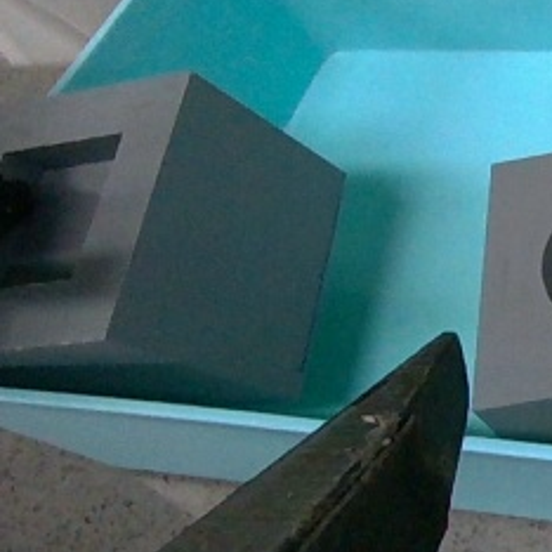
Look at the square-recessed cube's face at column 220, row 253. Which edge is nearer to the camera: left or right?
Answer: left
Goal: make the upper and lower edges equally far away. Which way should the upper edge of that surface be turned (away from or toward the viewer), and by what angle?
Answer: turn it 10° toward the viewer
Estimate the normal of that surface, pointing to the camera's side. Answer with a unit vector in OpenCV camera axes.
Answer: [0.72, -0.11, -0.69]
